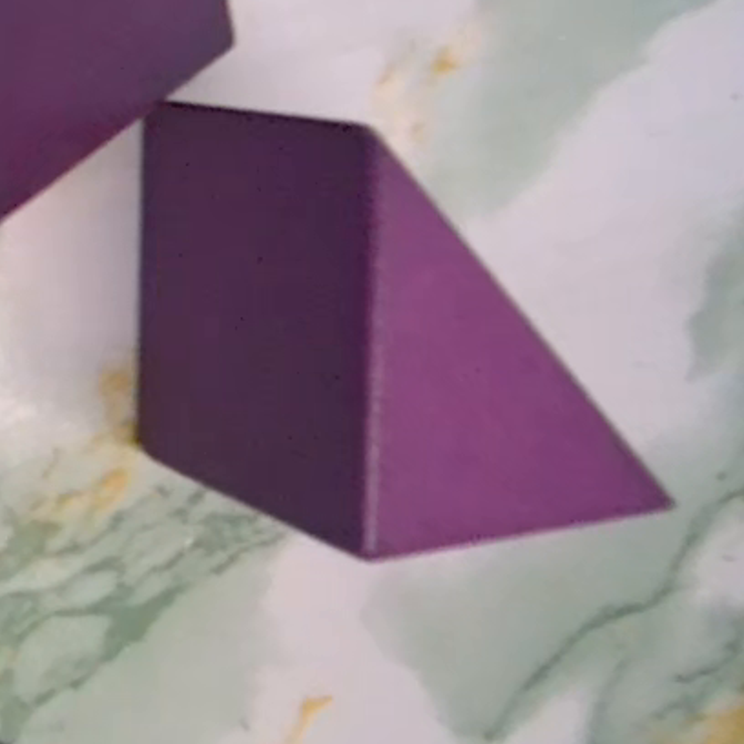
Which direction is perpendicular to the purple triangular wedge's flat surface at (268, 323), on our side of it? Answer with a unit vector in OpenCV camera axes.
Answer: [-0.57, 0.15, -0.81]
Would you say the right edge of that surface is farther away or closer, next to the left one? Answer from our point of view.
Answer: closer
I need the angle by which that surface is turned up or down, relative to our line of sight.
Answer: 10 deg down
